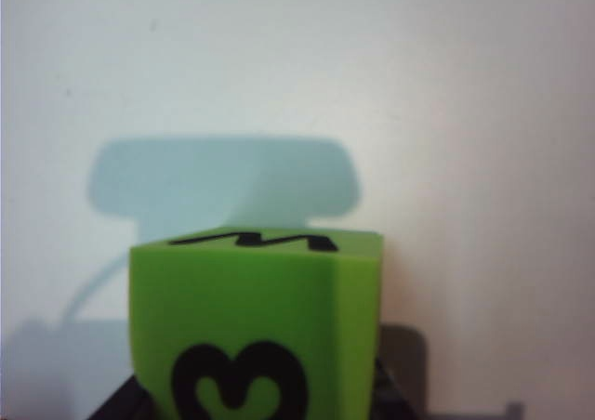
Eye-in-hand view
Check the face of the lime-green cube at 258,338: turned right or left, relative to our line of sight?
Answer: Left.
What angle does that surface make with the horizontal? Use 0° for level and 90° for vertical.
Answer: 5°.
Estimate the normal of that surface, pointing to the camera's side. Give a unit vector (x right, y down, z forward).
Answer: [-0.10, 0.07, -0.99]
